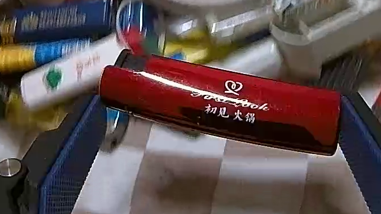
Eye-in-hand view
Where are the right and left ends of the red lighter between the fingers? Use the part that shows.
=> 341,126 and 102,72
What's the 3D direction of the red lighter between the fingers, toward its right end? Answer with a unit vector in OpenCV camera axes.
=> x=0.96, y=0.23, z=-0.17
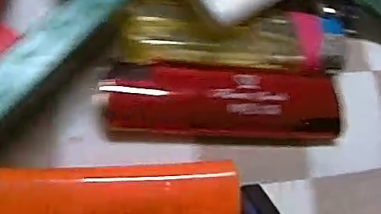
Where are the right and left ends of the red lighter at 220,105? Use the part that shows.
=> 341,116 and 99,92
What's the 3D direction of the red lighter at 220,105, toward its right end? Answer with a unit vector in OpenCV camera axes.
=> x=0.94, y=0.09, z=0.32
